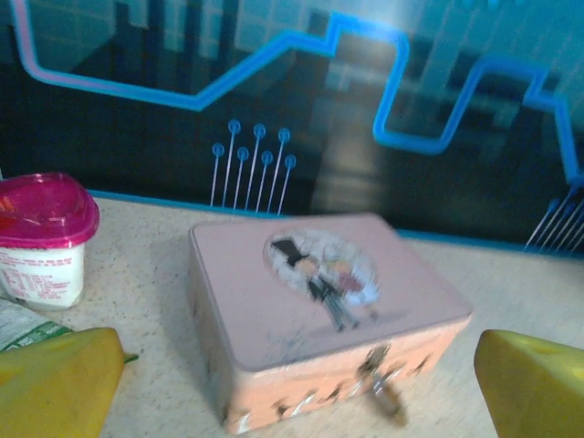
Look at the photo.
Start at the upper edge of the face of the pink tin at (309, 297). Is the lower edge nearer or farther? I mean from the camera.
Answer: nearer
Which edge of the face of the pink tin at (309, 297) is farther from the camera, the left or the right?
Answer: right
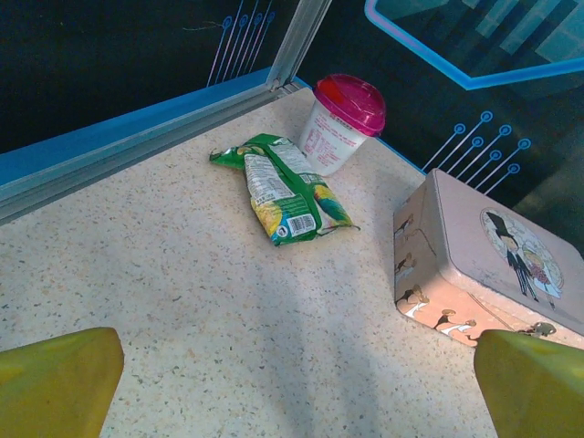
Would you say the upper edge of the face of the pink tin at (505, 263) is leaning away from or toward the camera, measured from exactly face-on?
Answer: away
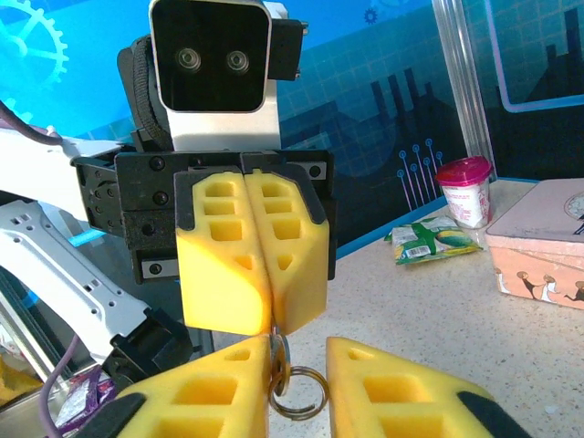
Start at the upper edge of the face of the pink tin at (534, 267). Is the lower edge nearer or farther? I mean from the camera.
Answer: farther
